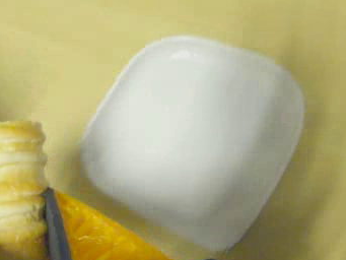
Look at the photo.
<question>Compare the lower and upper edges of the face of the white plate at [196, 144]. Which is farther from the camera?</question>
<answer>Upper.</answer>
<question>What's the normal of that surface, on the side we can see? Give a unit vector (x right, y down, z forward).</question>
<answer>x=-0.02, y=-0.28, z=-0.96</answer>
